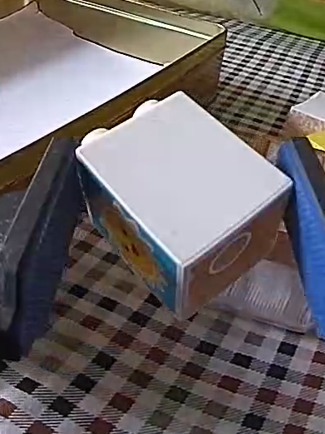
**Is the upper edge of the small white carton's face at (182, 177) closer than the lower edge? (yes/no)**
no

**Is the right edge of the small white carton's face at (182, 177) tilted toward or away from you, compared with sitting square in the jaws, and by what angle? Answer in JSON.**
{"direction": "away", "degrees": 1}

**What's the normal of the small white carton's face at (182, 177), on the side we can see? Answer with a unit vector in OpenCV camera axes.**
x=0.01, y=-0.48, z=-0.88

